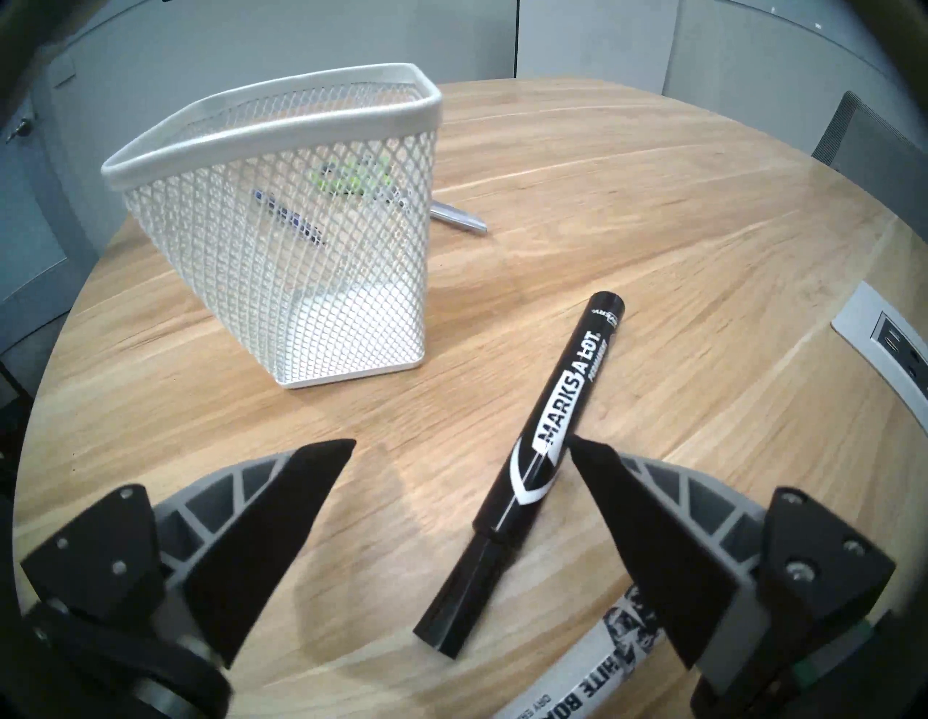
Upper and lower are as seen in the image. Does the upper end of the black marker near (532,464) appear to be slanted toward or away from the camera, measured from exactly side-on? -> away from the camera
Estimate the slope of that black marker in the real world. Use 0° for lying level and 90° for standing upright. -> 3°
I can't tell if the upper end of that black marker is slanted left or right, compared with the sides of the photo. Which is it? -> right
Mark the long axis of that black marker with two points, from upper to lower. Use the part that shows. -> (610,292) and (435,648)
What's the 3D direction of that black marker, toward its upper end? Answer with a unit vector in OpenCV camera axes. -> (0.50, -0.69, 0.53)
